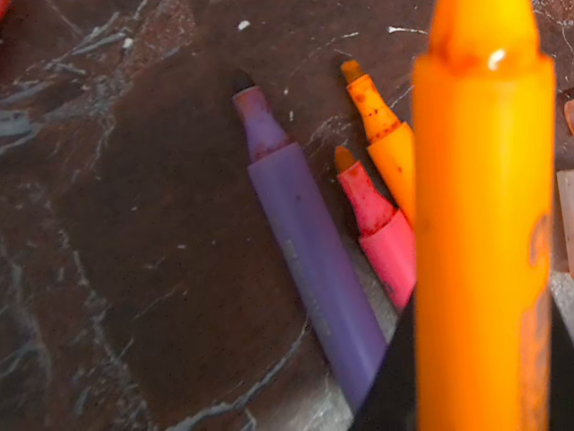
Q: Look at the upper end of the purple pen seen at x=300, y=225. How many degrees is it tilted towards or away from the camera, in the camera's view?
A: 5 deg towards
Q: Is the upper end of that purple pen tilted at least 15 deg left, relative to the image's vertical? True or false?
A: true
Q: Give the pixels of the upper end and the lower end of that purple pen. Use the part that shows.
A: x=235, y=73 and x=373, y=394
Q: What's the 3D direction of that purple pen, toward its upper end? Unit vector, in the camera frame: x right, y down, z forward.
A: [-0.45, -0.89, -0.04]
